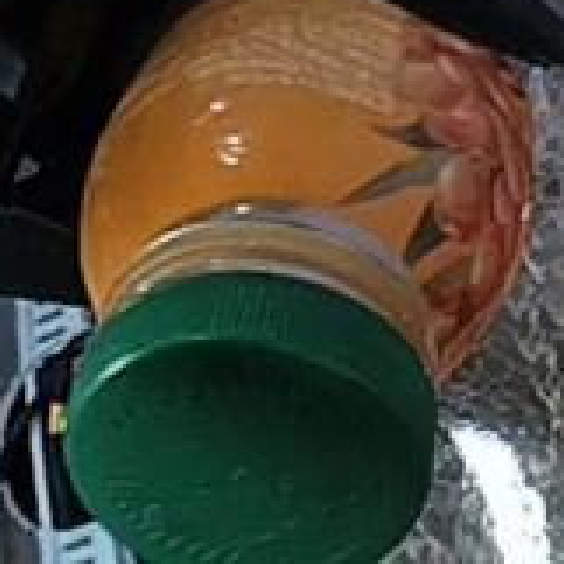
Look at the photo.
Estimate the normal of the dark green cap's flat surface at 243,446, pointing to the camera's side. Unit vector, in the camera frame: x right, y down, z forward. x=-0.14, y=0.42, z=-0.90
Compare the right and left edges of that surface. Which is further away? The left edge
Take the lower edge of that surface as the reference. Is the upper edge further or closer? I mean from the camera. Closer
